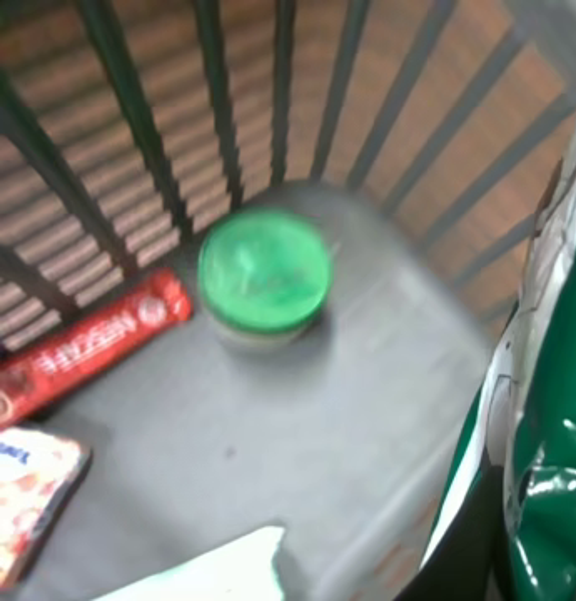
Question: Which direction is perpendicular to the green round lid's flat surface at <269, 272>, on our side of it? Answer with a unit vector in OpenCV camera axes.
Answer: (0.04, -0.19, -0.98)

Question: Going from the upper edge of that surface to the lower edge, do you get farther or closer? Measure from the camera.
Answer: closer

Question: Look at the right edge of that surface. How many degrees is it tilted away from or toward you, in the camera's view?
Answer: 1° away

